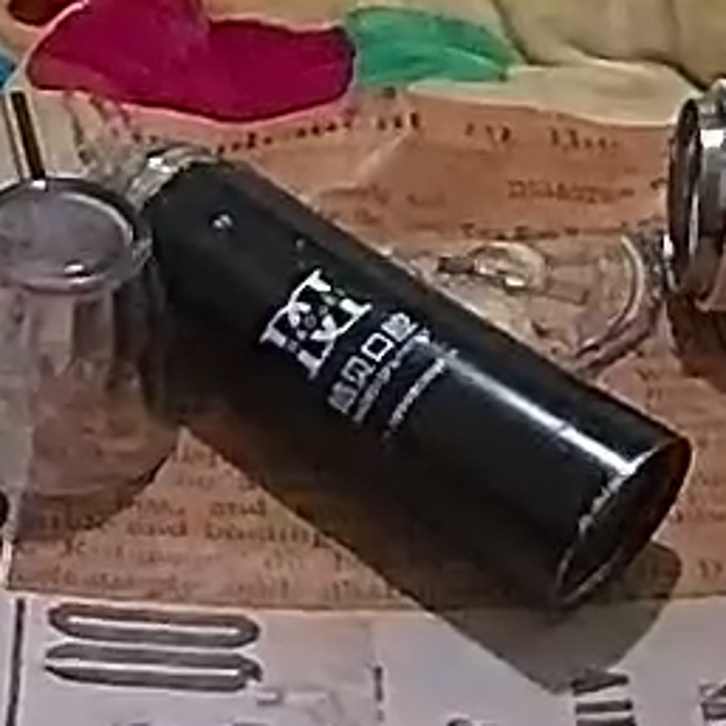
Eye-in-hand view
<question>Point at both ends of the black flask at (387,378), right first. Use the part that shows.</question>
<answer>(634,561) and (148,181)</answer>
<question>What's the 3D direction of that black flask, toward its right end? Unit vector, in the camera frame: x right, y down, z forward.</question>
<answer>[0.69, 0.58, -0.43]</answer>
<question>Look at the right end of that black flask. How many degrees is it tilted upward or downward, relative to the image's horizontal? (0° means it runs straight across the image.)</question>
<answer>38 degrees down</answer>
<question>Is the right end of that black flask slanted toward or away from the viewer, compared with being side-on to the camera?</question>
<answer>Toward</answer>
